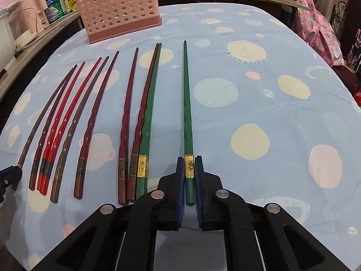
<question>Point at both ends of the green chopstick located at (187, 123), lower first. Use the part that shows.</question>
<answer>(190, 206) and (185, 40)</answer>
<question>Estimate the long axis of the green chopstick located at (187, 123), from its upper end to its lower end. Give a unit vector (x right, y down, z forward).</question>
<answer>(0.00, 0.83, -0.56)</answer>
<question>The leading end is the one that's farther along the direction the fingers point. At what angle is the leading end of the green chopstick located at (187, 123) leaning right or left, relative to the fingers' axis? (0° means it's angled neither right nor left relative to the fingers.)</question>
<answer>3 degrees left</answer>
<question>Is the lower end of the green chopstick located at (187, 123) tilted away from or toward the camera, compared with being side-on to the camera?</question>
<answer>toward the camera</answer>
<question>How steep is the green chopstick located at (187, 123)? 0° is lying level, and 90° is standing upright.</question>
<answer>2 degrees</answer>
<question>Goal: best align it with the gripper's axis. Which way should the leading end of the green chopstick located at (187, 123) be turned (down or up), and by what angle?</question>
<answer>turn it 37 degrees down</answer>
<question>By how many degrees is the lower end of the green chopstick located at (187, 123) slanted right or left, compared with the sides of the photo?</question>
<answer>2 degrees right</answer>
